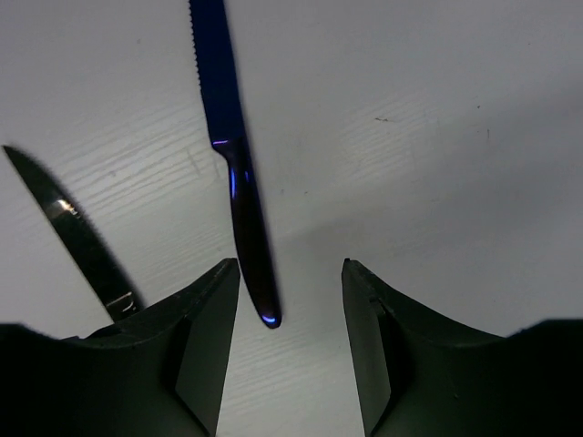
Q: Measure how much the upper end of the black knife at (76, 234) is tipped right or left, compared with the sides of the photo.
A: 35 deg left
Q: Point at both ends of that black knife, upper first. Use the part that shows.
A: (12, 142) and (132, 315)
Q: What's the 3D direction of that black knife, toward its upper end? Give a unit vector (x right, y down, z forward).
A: [-0.53, -0.84, -0.09]
